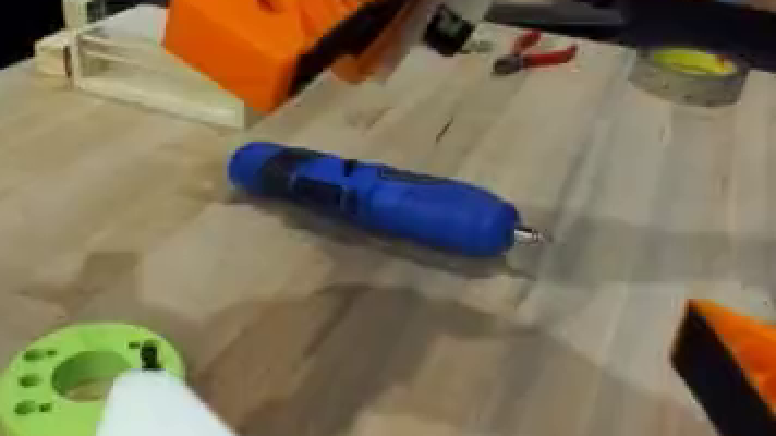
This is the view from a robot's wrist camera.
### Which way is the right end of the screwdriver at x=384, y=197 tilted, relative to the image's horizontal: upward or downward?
downward

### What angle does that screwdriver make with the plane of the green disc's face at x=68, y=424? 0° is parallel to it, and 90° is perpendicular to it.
2°

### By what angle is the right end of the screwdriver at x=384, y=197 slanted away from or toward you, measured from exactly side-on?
21° toward me

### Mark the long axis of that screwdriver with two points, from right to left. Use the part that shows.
x=542, y=239 and x=231, y=156

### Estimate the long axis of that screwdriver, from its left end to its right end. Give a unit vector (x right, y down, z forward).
x=0.91, y=0.25, z=-0.33

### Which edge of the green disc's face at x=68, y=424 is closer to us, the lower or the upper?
the lower edge

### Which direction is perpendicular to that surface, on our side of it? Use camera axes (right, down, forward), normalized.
x=0.09, y=-0.86, z=-0.50

